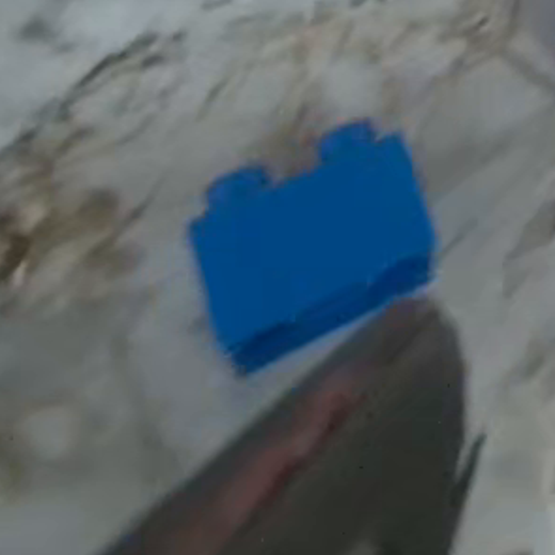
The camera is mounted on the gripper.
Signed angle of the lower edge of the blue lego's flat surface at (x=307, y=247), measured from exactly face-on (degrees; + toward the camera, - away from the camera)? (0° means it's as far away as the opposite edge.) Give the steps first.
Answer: Normal (right, down, forward): x=-0.10, y=-0.20, z=-0.98
Result: 12
